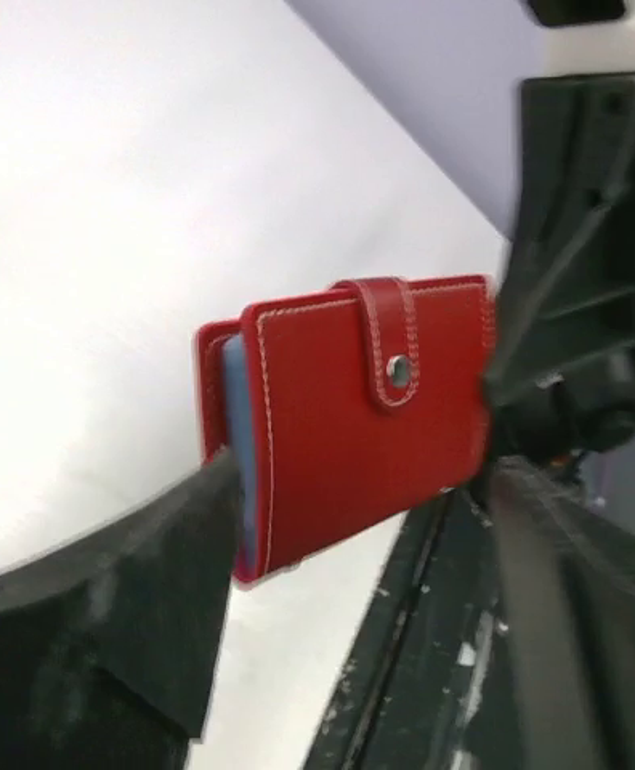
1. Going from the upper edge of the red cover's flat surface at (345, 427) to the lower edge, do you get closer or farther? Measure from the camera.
Farther.
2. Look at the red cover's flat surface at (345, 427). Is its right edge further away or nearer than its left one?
Further away.
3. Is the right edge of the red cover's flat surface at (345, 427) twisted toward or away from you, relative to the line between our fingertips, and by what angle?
Away from me by 39°.
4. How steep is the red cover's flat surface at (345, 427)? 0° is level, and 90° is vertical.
34°.
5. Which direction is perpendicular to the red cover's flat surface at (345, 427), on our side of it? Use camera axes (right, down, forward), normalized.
x=0.53, y=0.14, z=-0.83
